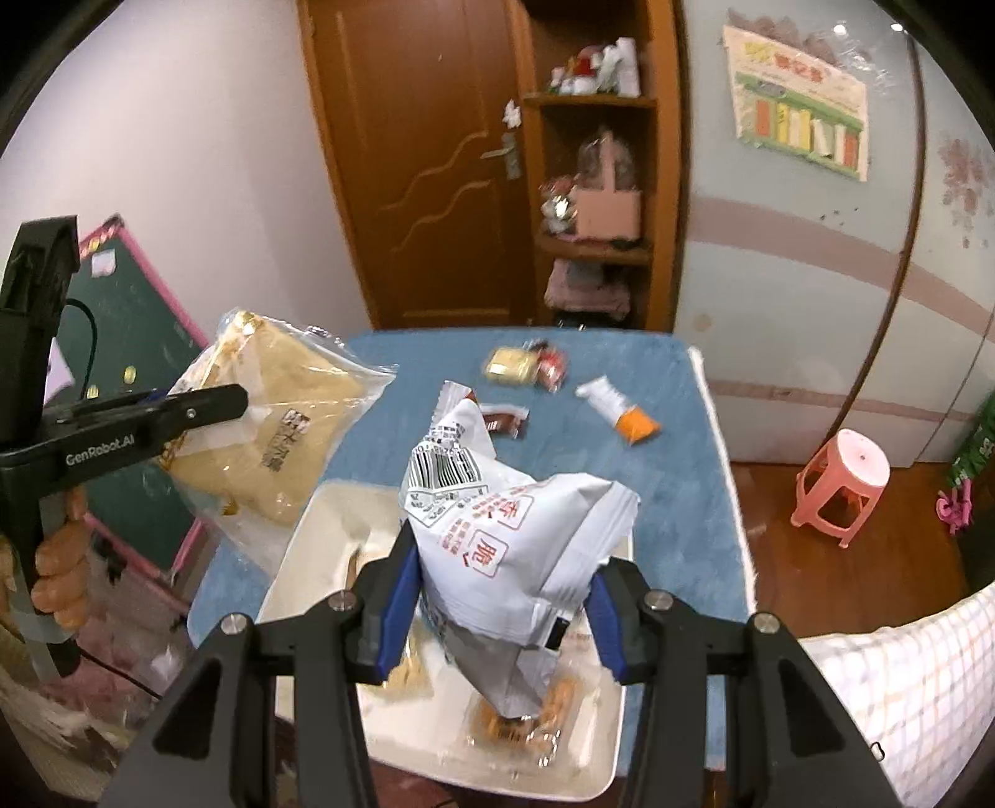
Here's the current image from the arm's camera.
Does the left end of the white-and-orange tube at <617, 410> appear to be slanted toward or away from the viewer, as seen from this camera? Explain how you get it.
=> Ends: left <583, 379>; right <651, 441>
Axis, right to left (right, down, forward): (-0.42, -0.54, 0.73)
Result: Away from the viewer
